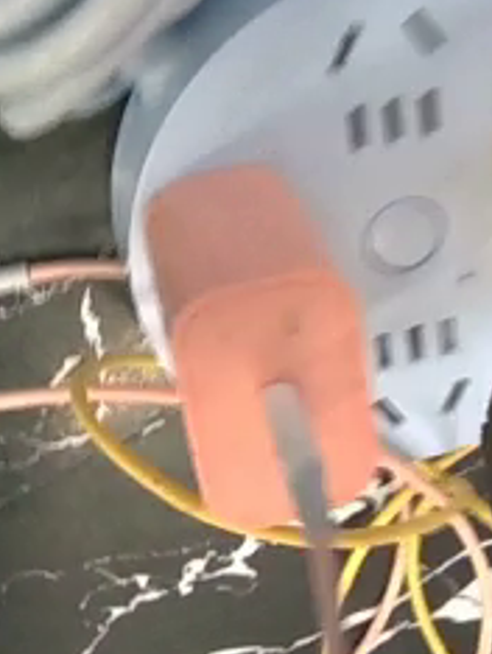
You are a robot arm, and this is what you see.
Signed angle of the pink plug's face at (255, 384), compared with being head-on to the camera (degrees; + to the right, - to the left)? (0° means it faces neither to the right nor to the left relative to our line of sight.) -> 11
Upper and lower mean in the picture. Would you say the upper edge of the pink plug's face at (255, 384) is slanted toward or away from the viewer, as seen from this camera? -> Toward
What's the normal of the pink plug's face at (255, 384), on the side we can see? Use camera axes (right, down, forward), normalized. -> [0.16, 0.45, -0.88]
